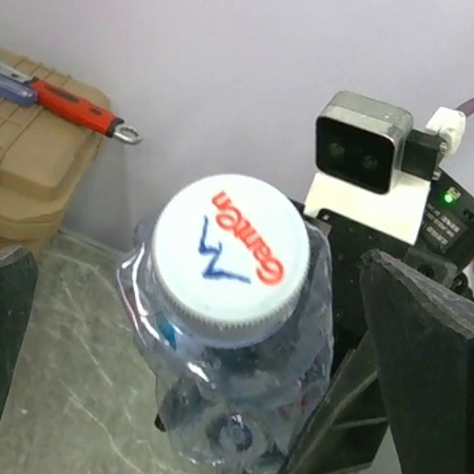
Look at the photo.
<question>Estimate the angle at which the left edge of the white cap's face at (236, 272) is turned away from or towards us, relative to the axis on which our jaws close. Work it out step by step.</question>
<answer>Normal (right, down, forward): (0.05, -0.22, -0.97)
Line between the fingertips: (1.00, 0.01, 0.03)
Result: 1° towards</answer>
